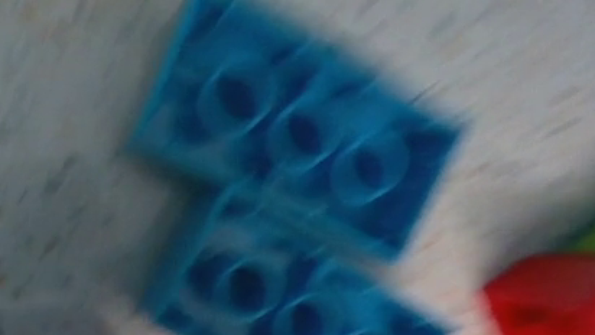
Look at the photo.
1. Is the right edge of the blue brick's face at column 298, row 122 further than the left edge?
yes
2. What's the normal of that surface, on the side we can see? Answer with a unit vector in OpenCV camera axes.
x=0.42, y=-0.03, z=-0.91
